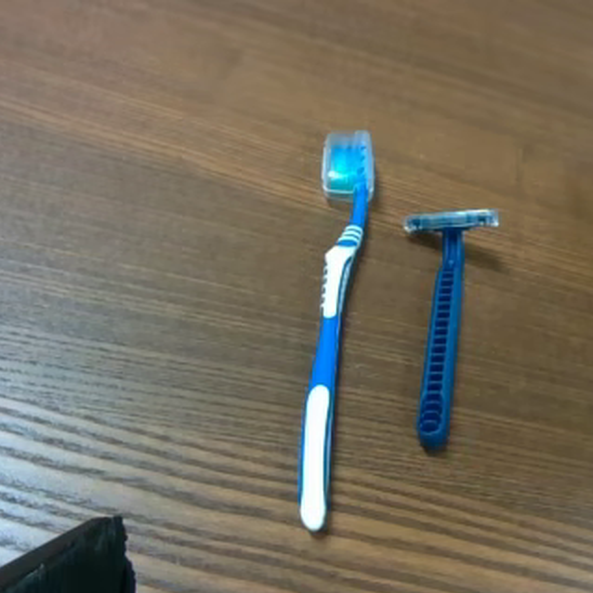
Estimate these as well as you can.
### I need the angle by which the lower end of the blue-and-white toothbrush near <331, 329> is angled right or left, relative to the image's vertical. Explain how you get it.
Ends: lower <304, 530>; upper <358, 130>
Result: left by 8 deg

